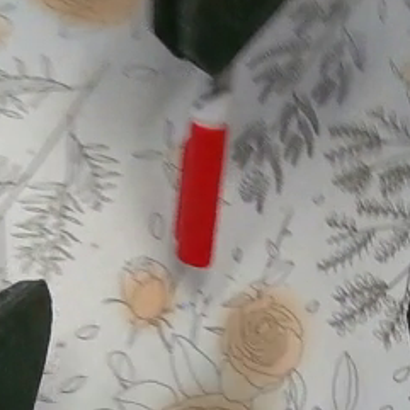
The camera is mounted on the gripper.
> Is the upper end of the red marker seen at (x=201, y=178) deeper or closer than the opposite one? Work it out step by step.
Ends: upper (x=212, y=88); lower (x=190, y=267)
Axis, lower to upper (right, down, forward): (0.12, -0.92, -0.37)
Result: Closer.
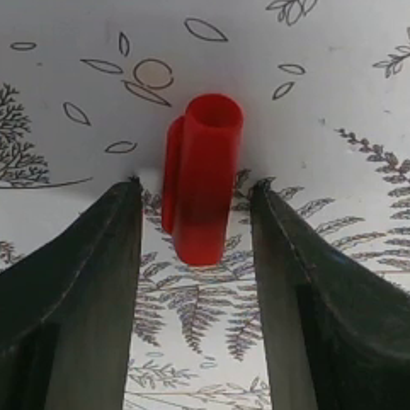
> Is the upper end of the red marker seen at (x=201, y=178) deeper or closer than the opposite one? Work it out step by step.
Ends: upper (x=209, y=93); lower (x=193, y=265)
Axis, lower to upper (right, down, forward): (0.07, -0.65, -0.75)
Result: Closer.
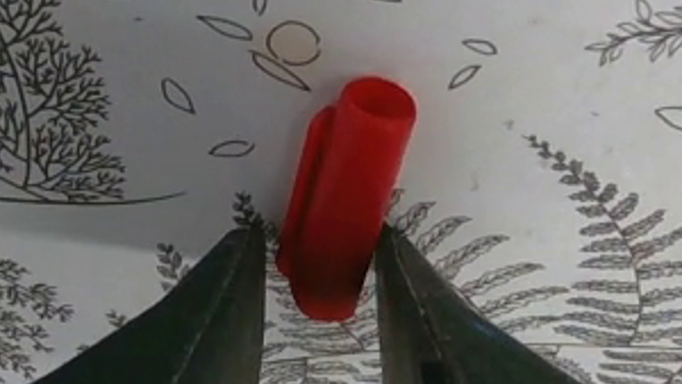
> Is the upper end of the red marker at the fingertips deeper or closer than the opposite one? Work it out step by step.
Ends: upper (x=371, y=75); lower (x=311, y=318)
Axis, lower to upper (right, down, forward): (0.18, -0.73, -0.66)
Result: Closer.
